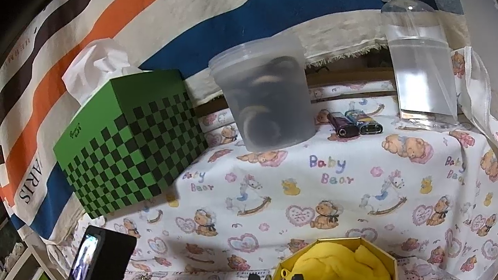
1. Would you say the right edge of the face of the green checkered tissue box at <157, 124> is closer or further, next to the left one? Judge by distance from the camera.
Further.
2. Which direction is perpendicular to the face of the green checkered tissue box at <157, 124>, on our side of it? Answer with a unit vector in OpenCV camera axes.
[0.93, -0.24, -0.29]
